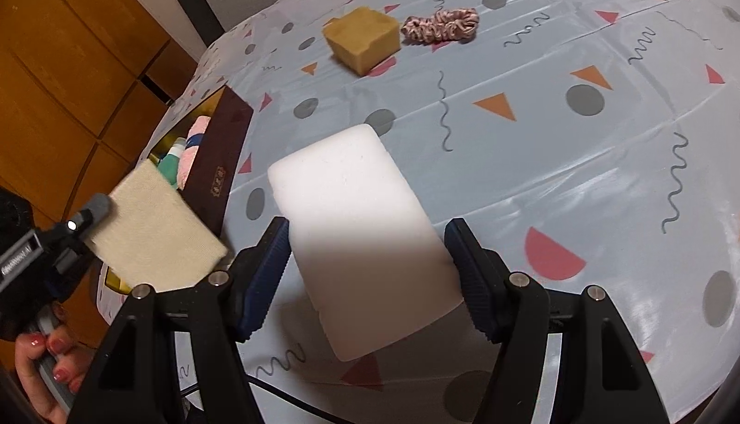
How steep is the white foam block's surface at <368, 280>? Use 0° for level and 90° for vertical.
24°.

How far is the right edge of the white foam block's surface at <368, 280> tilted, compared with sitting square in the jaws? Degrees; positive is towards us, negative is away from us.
5

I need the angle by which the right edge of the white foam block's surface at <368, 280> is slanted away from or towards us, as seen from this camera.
Towards by 5°.

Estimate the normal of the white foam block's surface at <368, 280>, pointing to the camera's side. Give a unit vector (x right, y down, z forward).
[-0.08, -0.25, -0.96]

